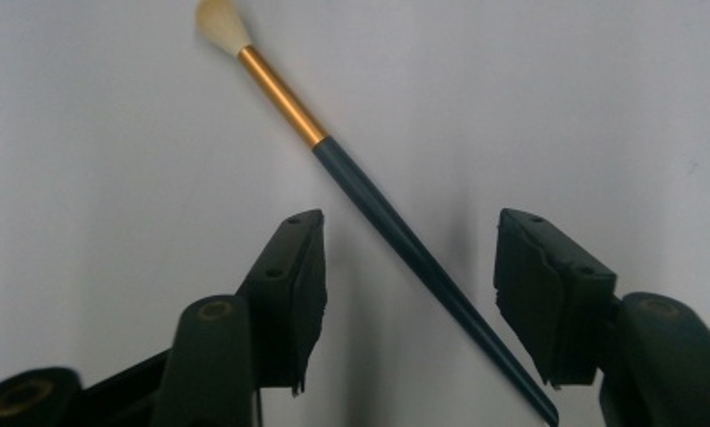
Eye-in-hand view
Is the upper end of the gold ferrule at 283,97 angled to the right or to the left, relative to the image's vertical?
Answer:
Left.
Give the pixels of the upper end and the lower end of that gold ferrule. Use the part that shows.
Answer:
243,48 and 319,142
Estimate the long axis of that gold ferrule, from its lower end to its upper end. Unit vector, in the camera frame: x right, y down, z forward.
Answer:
[-0.63, -0.78, 0.02]
